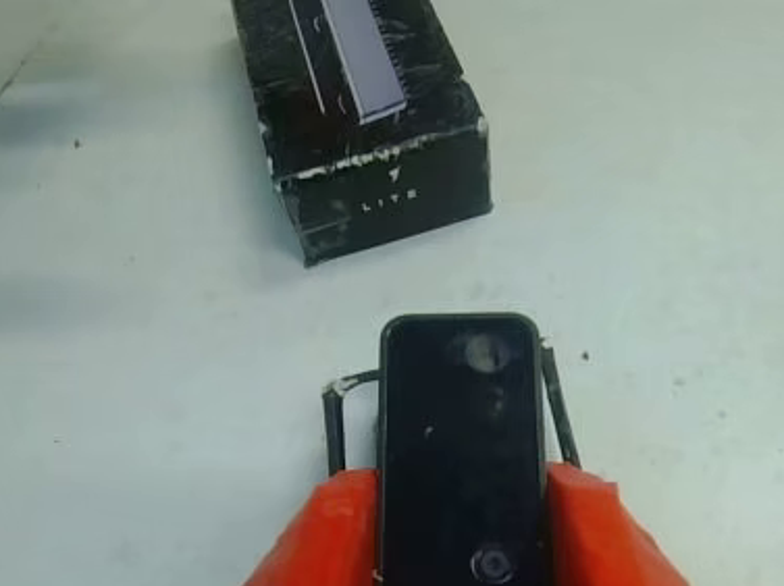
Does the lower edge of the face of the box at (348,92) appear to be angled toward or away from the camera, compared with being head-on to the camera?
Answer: toward
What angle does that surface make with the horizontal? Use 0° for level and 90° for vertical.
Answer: 4°
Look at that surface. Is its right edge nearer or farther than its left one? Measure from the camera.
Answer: nearer
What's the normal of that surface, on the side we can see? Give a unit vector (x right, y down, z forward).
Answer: x=-0.20, y=-0.60, z=-0.77
